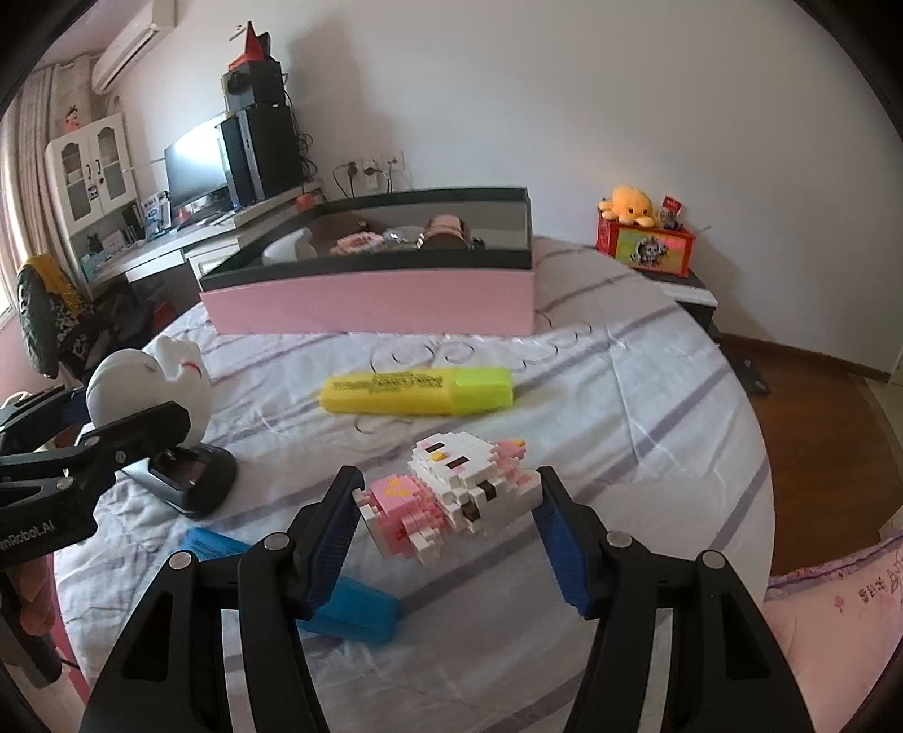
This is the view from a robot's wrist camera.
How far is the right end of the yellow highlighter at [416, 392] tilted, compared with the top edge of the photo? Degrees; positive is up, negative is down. 2
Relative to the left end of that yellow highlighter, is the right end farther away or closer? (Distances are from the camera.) closer
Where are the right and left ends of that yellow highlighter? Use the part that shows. [513, 389] and [319, 396]
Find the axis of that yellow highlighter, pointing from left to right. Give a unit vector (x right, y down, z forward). [0.99, -0.05, -0.14]
